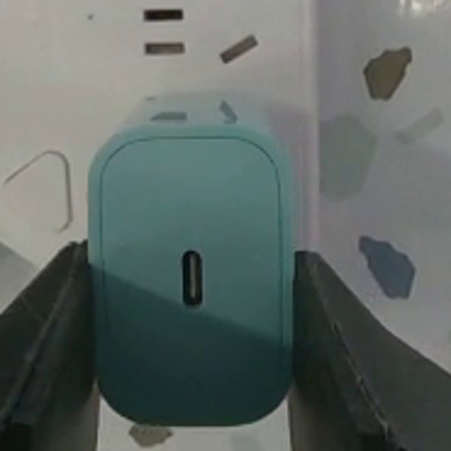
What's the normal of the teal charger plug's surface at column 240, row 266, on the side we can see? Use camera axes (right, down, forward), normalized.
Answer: (0.01, 0.22, -0.98)
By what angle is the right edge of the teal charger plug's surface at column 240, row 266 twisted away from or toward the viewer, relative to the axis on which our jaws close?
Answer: 0 degrees
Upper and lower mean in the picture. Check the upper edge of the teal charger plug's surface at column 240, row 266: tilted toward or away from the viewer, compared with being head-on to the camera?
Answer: toward
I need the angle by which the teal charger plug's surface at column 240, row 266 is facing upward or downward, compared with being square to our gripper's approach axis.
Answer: up by 42 degrees
